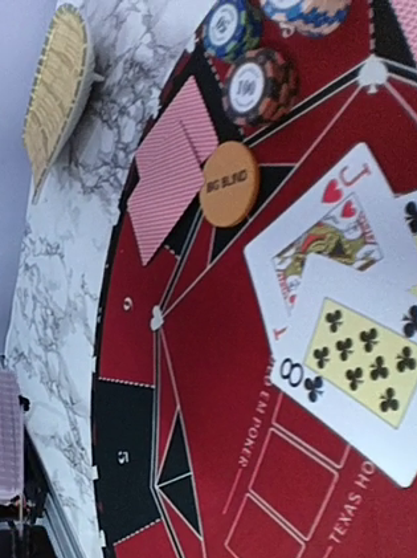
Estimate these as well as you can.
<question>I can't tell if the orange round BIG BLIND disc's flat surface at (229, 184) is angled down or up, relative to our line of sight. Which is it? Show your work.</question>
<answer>Normal (right, down, forward): (-0.78, -0.08, -0.62)
Result: Up.</answer>
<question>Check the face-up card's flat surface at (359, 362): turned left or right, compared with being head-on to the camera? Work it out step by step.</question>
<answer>Normal (right, down, forward): (-0.78, -0.09, -0.62)
Result: Left.</answer>
